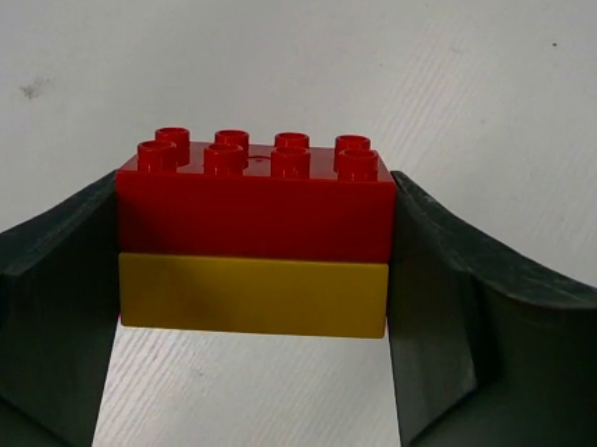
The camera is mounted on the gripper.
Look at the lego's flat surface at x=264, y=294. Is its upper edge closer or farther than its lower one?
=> Closer
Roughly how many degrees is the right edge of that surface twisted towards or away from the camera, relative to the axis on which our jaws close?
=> Towards by 4°
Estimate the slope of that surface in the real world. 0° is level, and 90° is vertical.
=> 35°
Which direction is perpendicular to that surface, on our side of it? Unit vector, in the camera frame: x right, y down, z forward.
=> (-0.02, 0.43, -0.90)
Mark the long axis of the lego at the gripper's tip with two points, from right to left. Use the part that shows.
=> x=388, y=304 and x=115, y=291
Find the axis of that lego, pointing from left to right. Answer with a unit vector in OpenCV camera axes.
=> (1.00, 0.03, 0.00)
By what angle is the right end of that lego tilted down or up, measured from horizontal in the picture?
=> Down by 3°
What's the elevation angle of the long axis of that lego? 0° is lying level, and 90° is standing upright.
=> 5°
